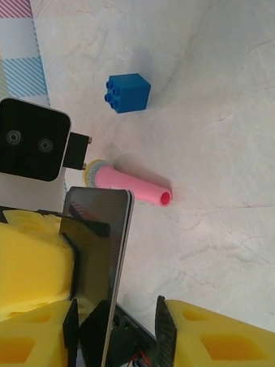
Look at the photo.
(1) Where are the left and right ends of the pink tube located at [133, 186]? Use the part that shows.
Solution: [96, 172] and [171, 201]
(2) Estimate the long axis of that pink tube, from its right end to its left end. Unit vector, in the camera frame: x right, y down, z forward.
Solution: (-0.63, -0.23, 0.74)
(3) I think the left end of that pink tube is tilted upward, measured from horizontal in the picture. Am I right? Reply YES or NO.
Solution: YES
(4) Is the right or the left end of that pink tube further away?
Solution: the left end
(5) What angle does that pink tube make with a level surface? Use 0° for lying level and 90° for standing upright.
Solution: 7°
